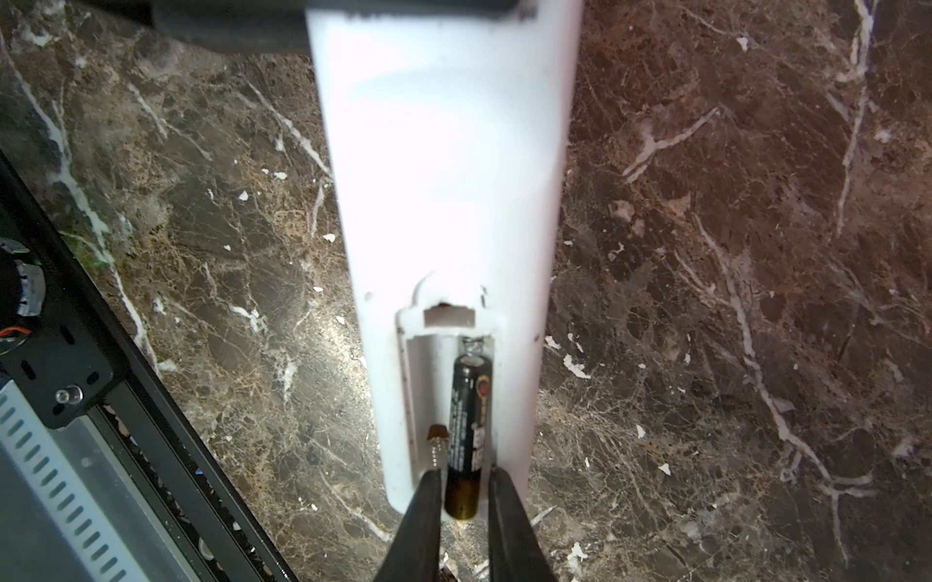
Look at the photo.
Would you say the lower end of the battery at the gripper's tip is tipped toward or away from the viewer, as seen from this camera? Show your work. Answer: Ends: lower (459, 519); upper (476, 340)
Axis, upper to lower (right, down, forward): x=-0.09, y=0.98, z=0.18
Result: Away from the viewer.
